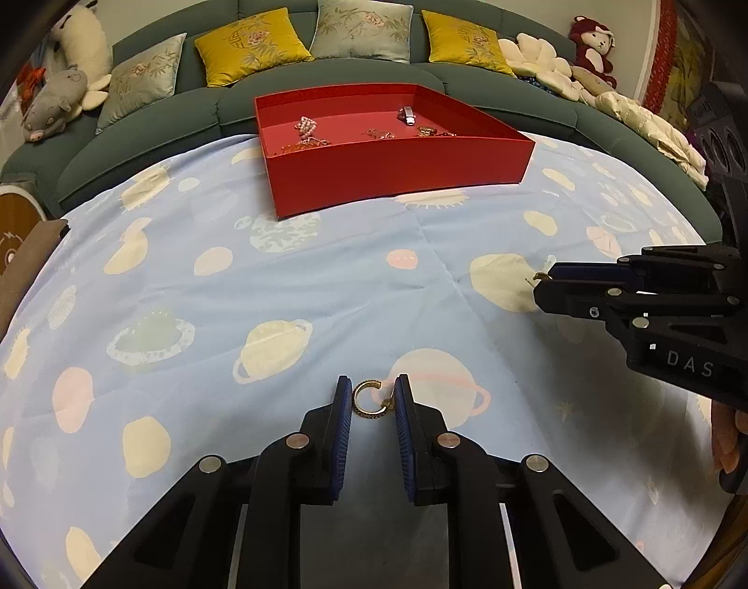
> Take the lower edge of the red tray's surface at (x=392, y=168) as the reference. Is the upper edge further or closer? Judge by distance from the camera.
Closer.
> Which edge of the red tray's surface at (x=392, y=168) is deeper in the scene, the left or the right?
Right.
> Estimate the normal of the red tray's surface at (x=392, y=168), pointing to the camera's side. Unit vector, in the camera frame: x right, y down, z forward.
[0.37, 0.75, -0.55]
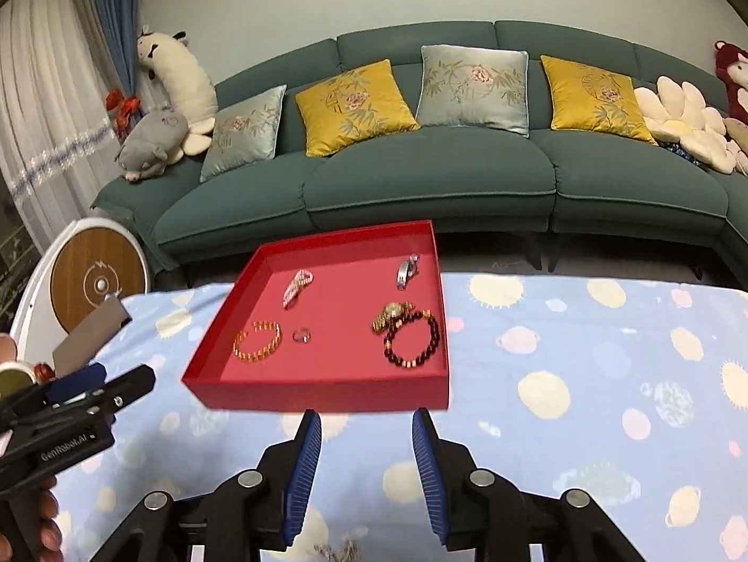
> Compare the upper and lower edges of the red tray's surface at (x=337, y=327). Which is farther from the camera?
Upper.
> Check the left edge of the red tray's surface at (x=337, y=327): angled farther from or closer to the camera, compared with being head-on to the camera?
Farther.
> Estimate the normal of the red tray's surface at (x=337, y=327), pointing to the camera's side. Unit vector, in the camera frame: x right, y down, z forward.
[-0.18, -0.80, -0.58]
